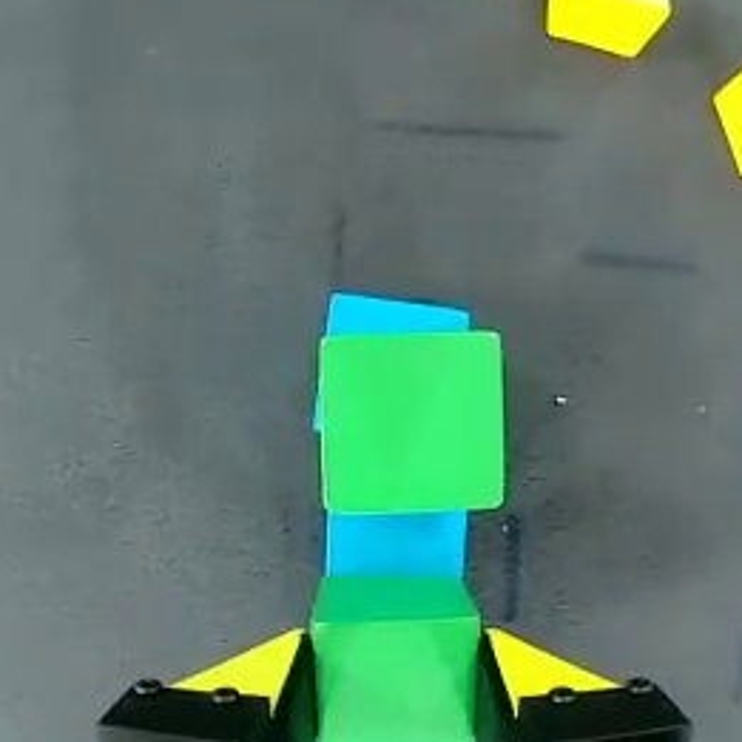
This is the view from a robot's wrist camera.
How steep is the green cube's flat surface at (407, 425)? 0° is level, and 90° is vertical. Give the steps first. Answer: Normal (right, down, forward): [-0.01, -0.05, -1.00]
Up: [-0.01, -0.06, -1.00]
Result: 0°
